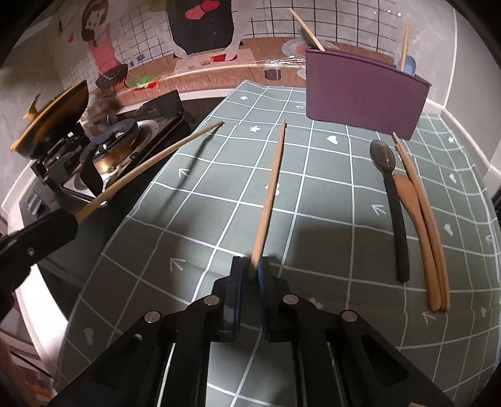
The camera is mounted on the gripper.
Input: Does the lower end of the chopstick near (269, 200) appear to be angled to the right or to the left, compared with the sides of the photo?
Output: To the left
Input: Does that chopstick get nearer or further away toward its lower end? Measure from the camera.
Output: Nearer
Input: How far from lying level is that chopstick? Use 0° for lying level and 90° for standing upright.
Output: 0 degrees
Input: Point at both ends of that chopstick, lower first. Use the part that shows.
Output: (251, 280) and (284, 120)
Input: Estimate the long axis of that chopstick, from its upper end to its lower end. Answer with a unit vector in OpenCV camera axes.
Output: x=-0.22, y=0.77, z=-0.60
